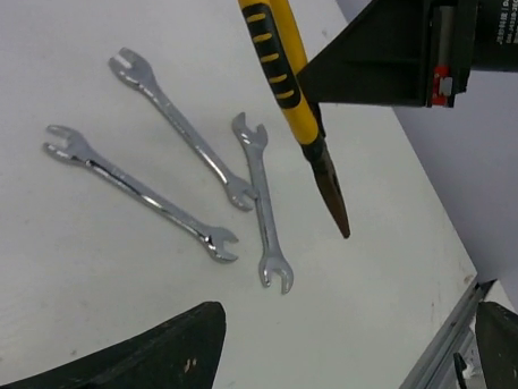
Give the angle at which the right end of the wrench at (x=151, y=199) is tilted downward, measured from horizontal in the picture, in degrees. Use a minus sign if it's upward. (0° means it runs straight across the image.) 32
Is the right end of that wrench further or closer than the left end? Further
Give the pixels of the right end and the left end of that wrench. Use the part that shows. (x=239, y=255) and (x=44, y=131)
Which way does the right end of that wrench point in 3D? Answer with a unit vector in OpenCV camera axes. x=0.76, y=0.57, z=0.31
